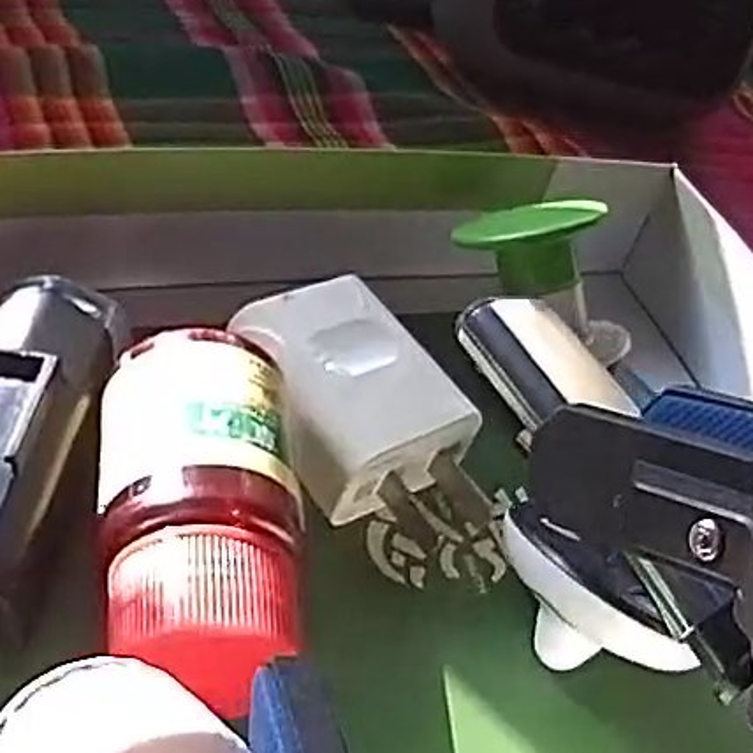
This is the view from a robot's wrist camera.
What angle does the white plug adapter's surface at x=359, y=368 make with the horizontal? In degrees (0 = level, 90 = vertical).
3°
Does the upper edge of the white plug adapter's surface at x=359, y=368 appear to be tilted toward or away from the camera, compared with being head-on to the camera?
away
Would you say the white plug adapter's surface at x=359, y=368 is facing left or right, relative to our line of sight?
right
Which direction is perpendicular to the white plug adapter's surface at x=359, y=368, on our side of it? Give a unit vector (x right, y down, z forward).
x=0.31, y=-0.66, z=-0.68
